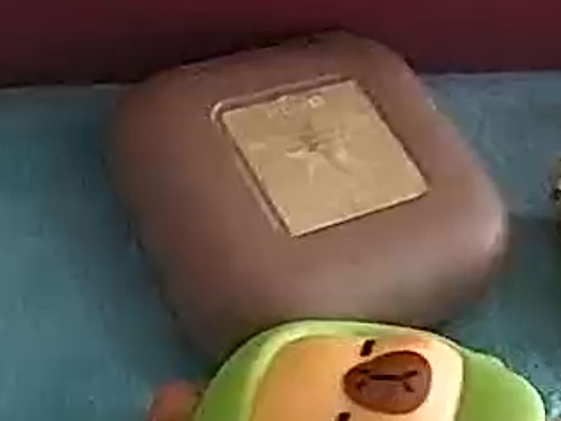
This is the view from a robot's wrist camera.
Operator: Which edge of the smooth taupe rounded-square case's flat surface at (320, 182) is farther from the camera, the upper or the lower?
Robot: The upper edge.
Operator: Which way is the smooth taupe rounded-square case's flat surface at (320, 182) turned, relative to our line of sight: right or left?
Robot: Right.
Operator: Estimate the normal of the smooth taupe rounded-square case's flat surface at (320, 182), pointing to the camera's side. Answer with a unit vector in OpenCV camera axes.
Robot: (0.19, -0.59, -0.79)
